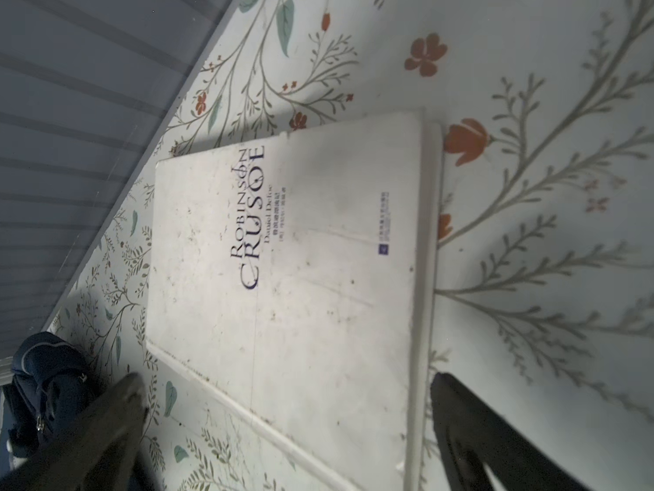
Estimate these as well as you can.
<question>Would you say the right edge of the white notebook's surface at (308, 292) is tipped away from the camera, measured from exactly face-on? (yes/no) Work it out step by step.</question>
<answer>Normal (right, down, forward): x=-0.56, y=0.02, z=-0.83
Result: No.</answer>
